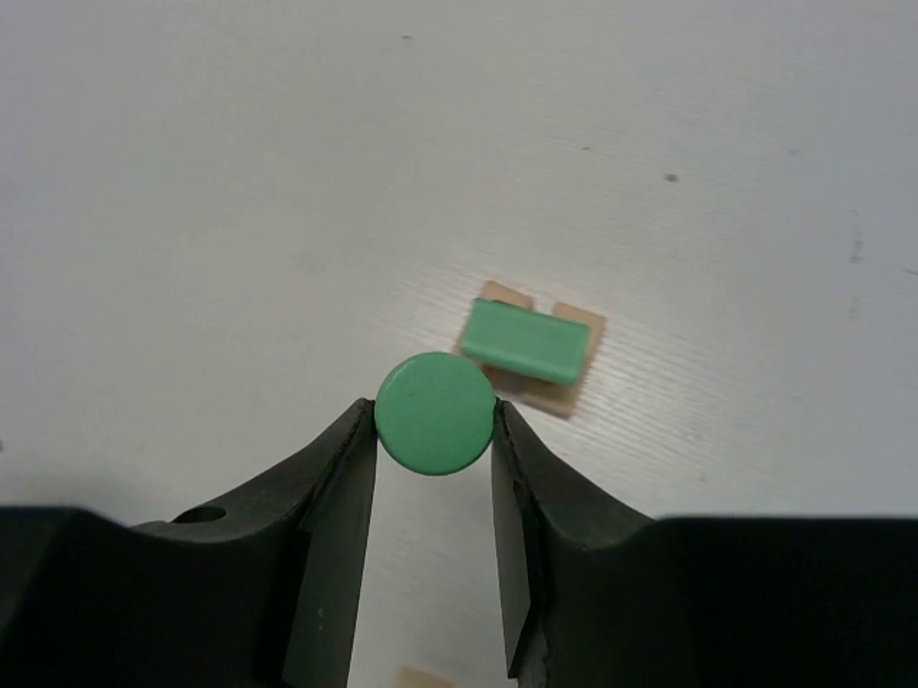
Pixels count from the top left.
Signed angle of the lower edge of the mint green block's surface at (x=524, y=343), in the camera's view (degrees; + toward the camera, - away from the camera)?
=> 12
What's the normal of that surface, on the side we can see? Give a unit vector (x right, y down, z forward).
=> x=-0.15, y=-0.21, z=-0.97
